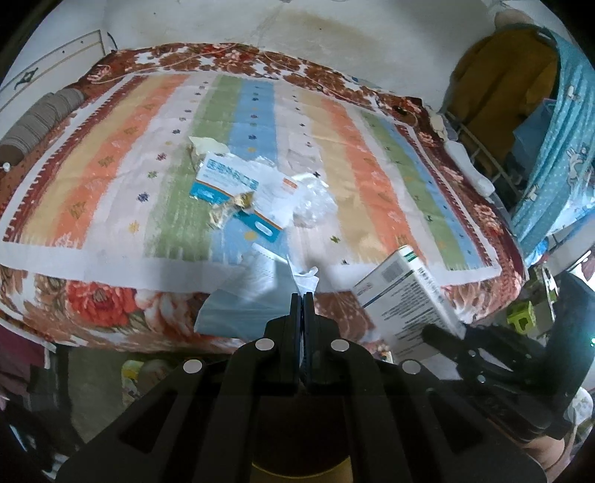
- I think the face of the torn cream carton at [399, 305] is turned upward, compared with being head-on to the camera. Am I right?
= No.
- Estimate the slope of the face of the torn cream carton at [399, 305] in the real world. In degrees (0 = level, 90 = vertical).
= 82 deg.
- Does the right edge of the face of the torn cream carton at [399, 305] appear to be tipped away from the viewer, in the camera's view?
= No.
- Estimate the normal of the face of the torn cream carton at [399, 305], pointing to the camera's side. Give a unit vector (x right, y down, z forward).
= x=-0.76, y=0.22, z=-0.62
